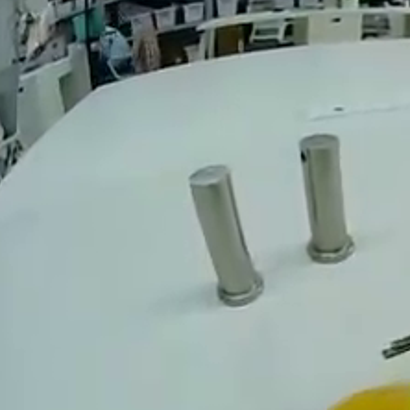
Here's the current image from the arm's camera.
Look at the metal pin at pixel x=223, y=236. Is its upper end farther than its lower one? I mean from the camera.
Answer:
no
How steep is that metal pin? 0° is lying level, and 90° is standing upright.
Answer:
89°
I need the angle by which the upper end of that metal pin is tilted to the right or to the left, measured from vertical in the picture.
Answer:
left by 16°
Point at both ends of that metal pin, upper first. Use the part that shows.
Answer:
x=206, y=167 and x=246, y=303
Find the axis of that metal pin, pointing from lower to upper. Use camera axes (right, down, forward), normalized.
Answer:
[-0.25, -0.86, -0.45]
